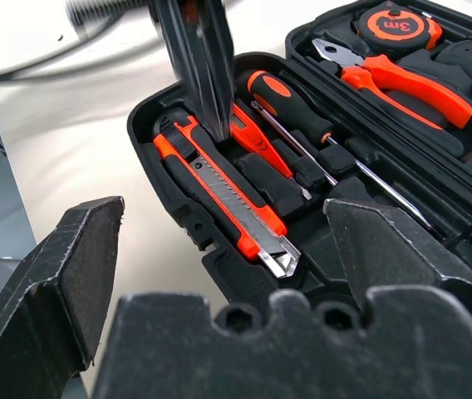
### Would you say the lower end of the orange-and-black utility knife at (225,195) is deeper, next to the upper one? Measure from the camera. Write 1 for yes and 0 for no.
0

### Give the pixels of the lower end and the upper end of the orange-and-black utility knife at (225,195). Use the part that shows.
(292,274) and (160,117)

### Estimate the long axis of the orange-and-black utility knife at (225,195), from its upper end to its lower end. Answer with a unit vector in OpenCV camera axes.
[0.58, 0.68, -0.45]

